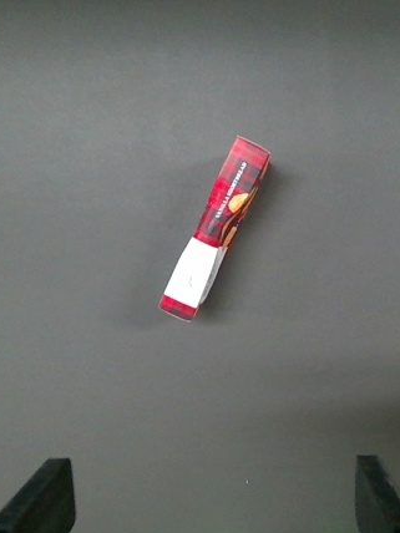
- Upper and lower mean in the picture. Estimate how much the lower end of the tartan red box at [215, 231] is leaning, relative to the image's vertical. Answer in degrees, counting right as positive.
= -25
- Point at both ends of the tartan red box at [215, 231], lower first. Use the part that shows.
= [175, 316] and [256, 144]
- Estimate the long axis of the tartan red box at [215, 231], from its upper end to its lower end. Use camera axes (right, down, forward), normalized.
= x=-0.42, y=0.89, z=0.18
